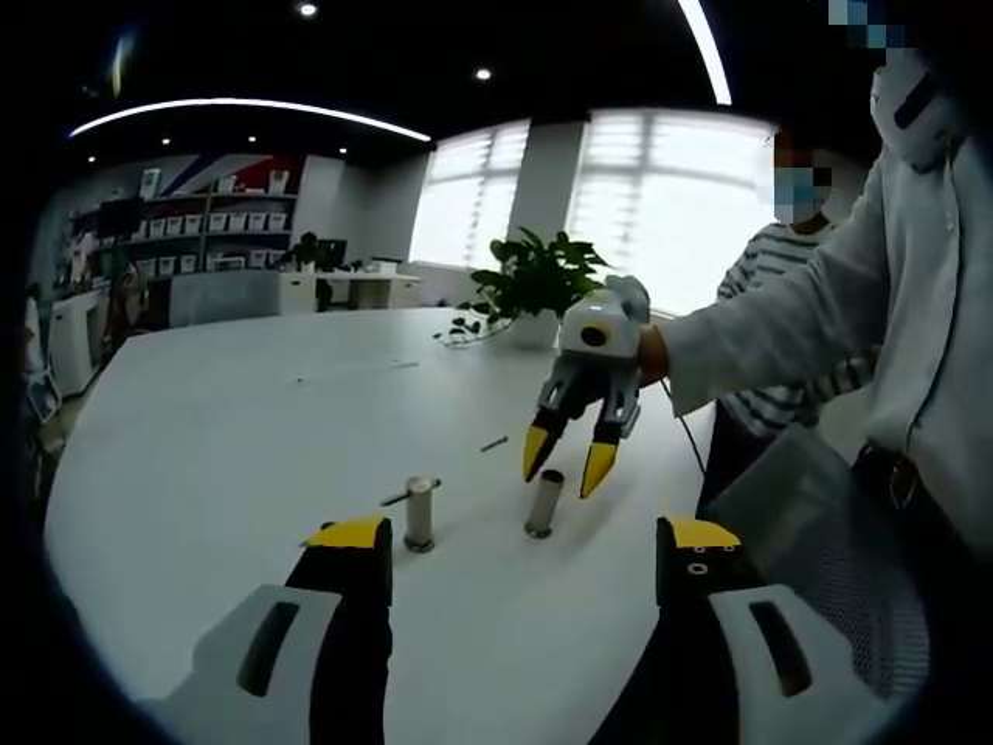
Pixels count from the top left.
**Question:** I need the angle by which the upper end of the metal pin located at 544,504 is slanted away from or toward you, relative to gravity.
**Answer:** 6 degrees away

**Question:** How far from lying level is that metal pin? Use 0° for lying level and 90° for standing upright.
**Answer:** 84 degrees

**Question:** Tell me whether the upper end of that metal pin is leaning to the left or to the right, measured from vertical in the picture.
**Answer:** right

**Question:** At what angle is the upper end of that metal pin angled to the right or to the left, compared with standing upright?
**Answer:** 0 degrees

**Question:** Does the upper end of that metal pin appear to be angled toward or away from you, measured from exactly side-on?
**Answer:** toward

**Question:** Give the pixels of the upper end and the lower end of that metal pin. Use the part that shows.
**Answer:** 554,470 and 534,537

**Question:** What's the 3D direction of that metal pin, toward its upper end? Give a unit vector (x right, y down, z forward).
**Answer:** x=0.19, y=-0.96, z=-0.21

